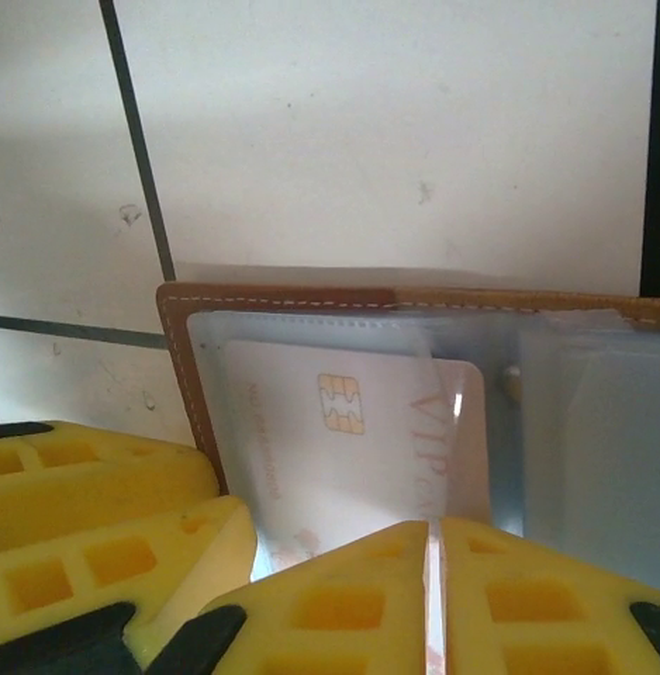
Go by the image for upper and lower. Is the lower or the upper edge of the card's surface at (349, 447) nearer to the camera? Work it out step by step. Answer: Normal (right, down, forward): [-0.61, 0.29, -0.73]
Result: upper
